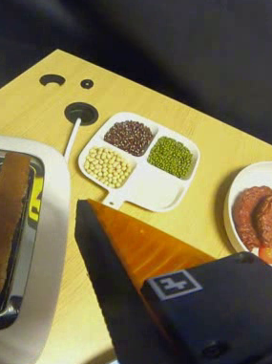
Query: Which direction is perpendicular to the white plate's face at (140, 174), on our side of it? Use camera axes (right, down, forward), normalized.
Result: (0.31, -0.48, -0.82)
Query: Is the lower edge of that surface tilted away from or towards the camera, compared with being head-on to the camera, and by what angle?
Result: Towards the camera by 32 degrees.
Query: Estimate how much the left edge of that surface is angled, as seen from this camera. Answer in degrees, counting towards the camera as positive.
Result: 21
